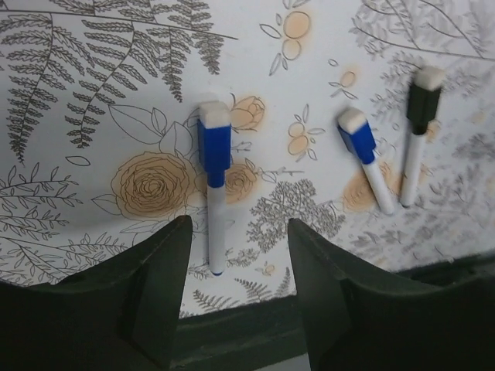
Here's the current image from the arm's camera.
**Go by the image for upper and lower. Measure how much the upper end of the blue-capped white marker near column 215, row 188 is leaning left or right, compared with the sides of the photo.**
1 deg left.

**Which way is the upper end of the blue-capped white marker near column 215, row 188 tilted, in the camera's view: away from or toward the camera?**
Toward.

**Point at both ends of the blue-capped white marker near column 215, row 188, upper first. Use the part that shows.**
column 213, row 101 and column 217, row 275

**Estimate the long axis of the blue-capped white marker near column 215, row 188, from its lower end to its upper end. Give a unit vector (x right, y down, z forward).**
x=0.05, y=-0.76, z=-0.65

